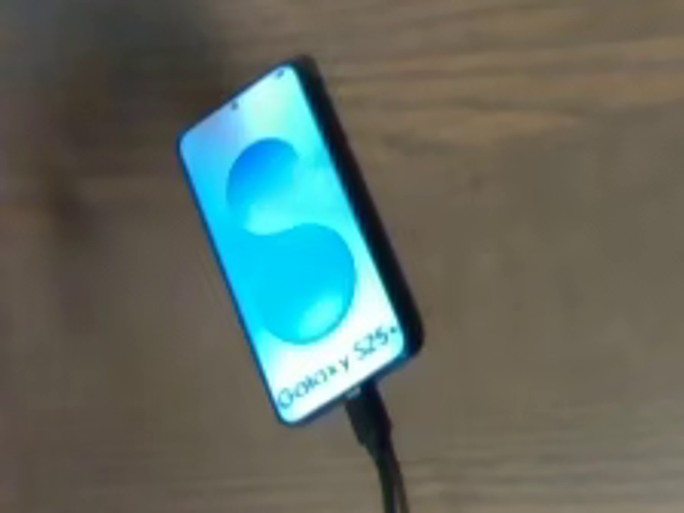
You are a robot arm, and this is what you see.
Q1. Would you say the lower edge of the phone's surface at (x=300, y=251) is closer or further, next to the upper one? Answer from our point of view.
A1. Closer.

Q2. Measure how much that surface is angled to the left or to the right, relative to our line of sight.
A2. To the left by 46°.

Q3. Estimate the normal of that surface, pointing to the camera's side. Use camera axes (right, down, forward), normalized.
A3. [-0.70, -0.12, -0.70]

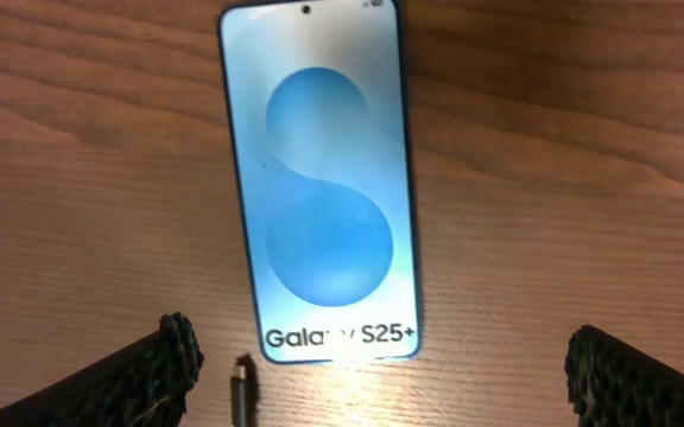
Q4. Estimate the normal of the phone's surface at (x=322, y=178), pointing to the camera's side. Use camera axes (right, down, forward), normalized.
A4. [-0.11, 0.15, -0.98]

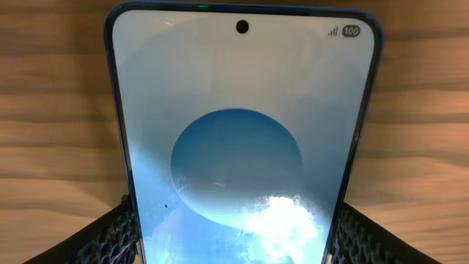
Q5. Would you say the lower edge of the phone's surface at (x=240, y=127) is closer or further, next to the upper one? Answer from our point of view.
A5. Further.

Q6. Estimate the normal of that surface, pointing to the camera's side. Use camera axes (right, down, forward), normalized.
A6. [-0.02, 0.38, -0.92]

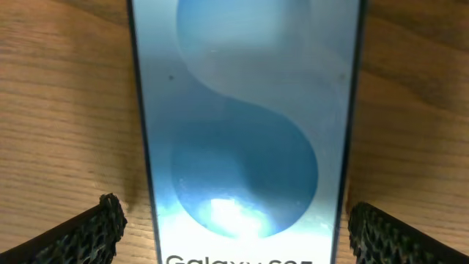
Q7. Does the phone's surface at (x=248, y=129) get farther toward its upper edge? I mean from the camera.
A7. Nope.

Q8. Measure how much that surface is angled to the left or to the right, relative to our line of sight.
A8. To the left by 1°.

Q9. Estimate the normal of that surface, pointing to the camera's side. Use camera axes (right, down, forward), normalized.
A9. [-0.07, 0.25, -0.97]

